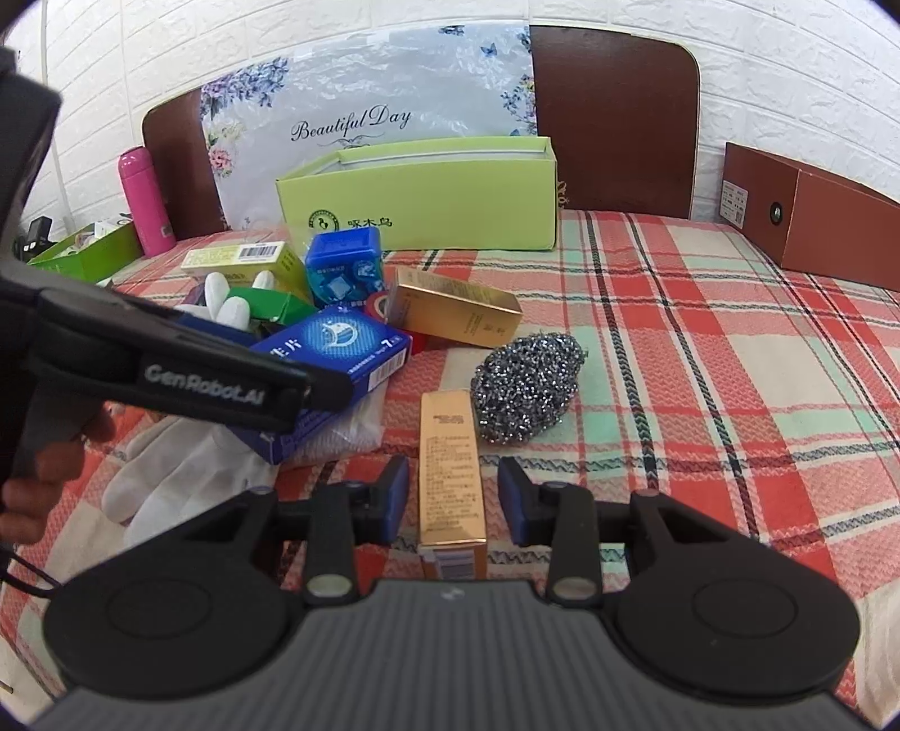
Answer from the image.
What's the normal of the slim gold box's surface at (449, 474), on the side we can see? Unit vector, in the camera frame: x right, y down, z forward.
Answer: (-0.08, -0.79, -0.61)
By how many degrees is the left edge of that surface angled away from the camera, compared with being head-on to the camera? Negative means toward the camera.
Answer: 6
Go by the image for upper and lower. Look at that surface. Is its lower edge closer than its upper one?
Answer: yes
